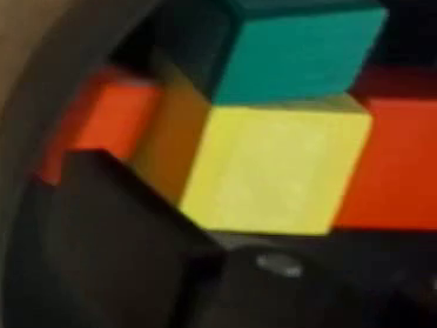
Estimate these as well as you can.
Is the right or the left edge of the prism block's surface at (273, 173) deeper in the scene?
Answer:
Right.
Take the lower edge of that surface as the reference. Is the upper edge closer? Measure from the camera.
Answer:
Yep.
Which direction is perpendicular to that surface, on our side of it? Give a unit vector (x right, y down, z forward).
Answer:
[0.42, 0.48, -0.76]
